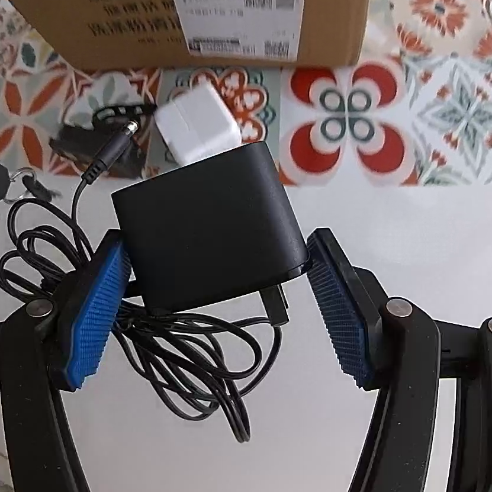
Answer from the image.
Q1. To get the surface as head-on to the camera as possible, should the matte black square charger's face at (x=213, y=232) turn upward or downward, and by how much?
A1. Turn it 3 deg downward.

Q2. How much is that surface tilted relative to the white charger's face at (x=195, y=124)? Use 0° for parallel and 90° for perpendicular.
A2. 5 deg.

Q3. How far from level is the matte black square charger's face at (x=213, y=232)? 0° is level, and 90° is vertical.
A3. 8 deg.

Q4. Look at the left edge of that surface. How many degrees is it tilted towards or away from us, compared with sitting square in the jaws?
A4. 6 deg away from us.

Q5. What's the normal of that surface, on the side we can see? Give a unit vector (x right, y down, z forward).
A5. (-0.03, -0.02, -1.00)

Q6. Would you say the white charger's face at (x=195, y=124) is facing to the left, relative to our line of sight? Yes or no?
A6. Yes.

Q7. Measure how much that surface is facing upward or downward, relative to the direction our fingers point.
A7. 35 deg upward.

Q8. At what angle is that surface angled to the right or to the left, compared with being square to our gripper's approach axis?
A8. 13 deg to the left.

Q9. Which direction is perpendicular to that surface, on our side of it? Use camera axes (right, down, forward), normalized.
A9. (-0.10, -0.06, -0.99)

